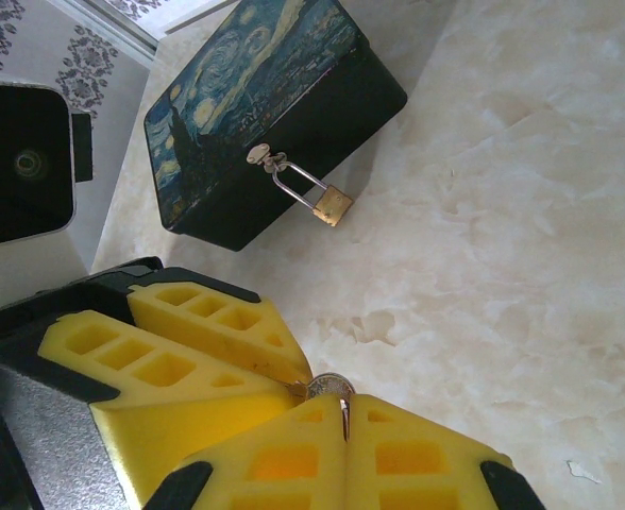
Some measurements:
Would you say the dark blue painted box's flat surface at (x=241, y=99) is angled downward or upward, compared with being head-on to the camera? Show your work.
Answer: Normal (right, down, forward): [-0.62, -0.25, -0.75]
Result: up
